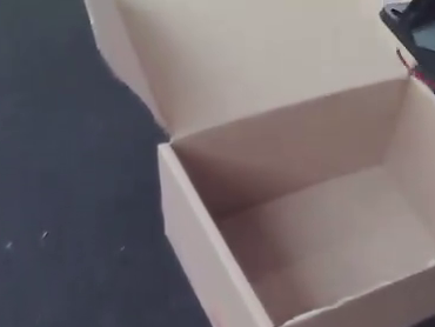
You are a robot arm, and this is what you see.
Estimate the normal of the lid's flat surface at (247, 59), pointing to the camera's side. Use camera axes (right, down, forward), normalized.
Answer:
(0.13, -0.44, -0.89)
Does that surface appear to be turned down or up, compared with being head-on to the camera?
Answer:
Up
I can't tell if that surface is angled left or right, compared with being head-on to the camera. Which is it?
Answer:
Right
